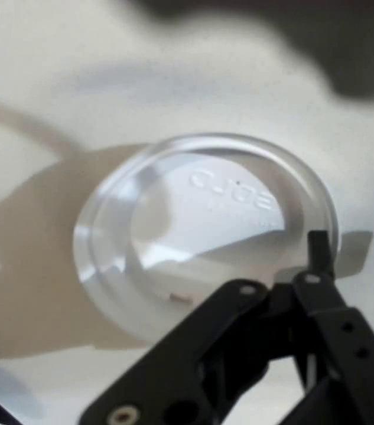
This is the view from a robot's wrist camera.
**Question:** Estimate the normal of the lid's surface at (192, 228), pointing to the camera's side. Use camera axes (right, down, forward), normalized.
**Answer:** x=-0.20, y=0.40, z=-0.89

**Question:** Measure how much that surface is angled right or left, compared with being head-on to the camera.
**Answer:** 12° left.

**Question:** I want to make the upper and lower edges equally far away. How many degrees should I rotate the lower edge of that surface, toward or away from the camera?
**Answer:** Turn it 26° toward the camera.

